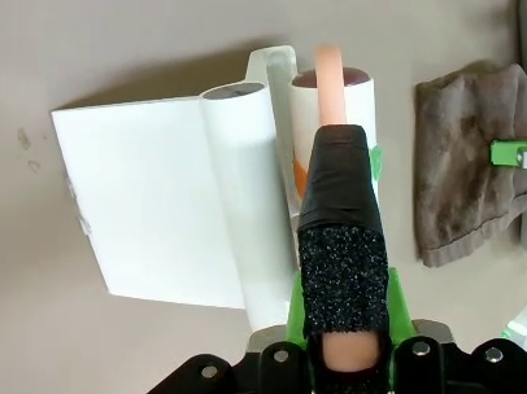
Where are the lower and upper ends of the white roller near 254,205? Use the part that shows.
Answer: 278,325 and 232,84
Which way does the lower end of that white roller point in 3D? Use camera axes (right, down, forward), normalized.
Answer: x=0.16, y=0.89, z=0.42
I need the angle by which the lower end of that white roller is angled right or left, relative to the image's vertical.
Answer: Right by 11 deg.
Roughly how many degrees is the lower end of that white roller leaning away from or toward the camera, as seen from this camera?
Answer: Away by 27 deg.
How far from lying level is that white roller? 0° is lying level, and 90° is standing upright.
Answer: 1 deg.
